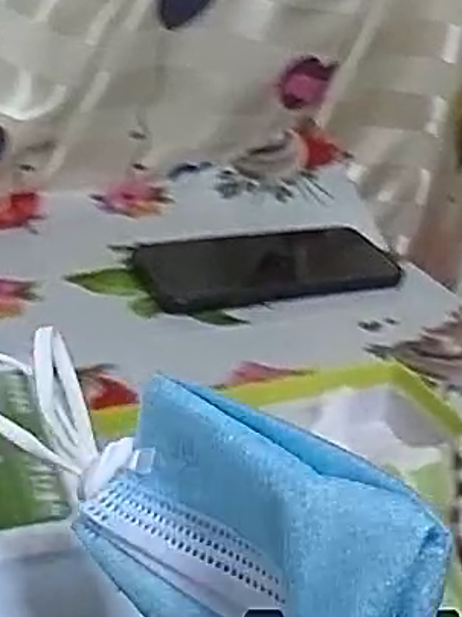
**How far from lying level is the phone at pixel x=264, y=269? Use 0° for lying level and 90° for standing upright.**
0 degrees.

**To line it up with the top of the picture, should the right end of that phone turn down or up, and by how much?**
Turn it 6 degrees down.

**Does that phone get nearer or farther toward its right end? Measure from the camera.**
Farther.

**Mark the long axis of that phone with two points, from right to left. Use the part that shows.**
x=401, y=255 and x=127, y=285

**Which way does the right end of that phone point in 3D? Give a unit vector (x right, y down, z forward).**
x=0.92, y=-0.12, z=0.39

